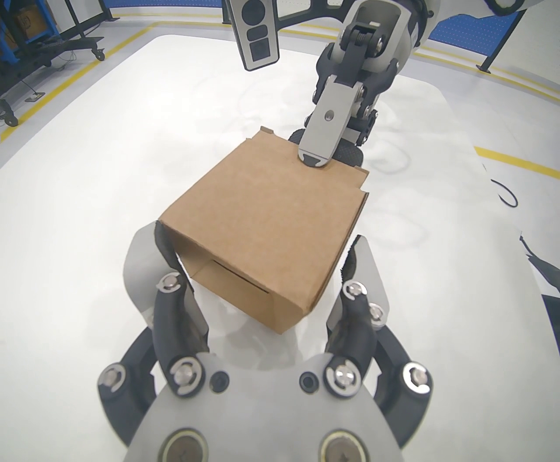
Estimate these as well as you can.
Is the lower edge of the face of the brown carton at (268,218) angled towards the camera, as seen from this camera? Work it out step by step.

Normal (right, down, forward): x=0.14, y=-0.52, z=-0.84
Result: yes

